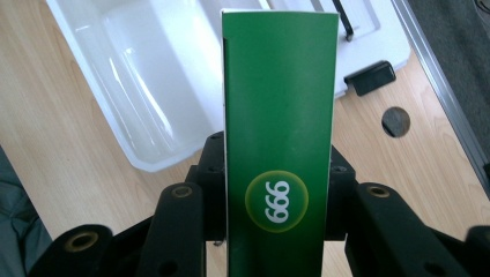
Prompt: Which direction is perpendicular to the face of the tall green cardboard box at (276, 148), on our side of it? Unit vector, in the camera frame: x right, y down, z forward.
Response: x=0.01, y=0.22, z=-0.98

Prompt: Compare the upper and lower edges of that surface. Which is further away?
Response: lower

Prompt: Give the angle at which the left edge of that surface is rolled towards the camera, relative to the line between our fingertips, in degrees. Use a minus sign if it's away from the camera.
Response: 0

